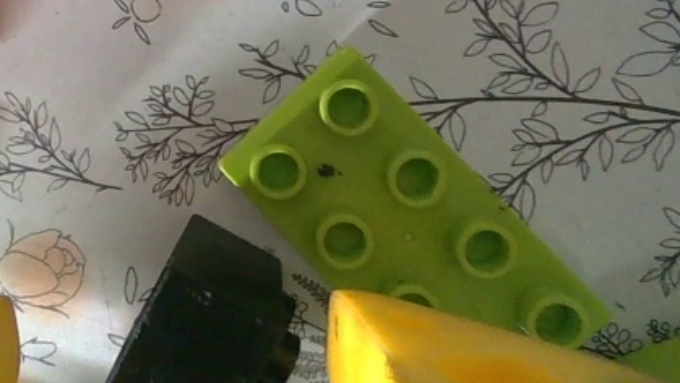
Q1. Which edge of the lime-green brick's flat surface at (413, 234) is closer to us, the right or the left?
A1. the left edge

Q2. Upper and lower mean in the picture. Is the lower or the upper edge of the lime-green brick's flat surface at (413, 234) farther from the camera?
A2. the lower edge

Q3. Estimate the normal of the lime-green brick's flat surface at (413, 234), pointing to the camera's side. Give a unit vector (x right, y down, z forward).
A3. x=0.09, y=0.18, z=-0.98

